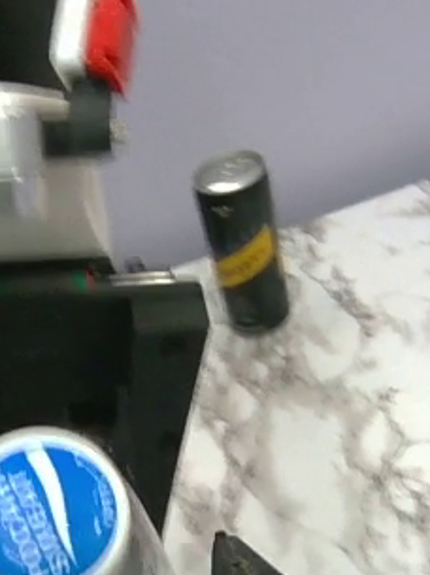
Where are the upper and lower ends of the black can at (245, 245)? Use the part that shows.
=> (222, 155) and (266, 331)
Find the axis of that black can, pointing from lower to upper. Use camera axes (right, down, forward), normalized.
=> x=-0.24, y=-0.77, z=-0.60
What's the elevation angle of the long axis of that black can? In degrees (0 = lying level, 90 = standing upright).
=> 90°
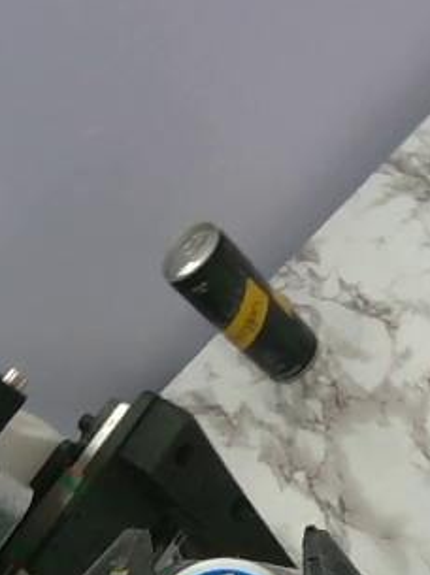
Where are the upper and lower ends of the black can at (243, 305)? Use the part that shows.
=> (180, 238) and (304, 371)
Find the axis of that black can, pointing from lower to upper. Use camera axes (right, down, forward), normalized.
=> x=-0.60, y=-0.62, z=-0.51
